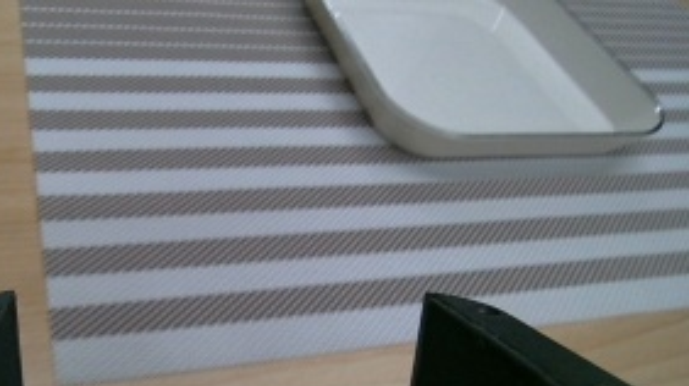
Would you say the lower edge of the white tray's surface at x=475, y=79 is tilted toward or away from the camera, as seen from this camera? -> Toward.
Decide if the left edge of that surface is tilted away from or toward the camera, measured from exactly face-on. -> Toward.
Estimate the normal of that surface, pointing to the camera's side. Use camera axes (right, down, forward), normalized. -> [0.39, -0.66, -0.64]
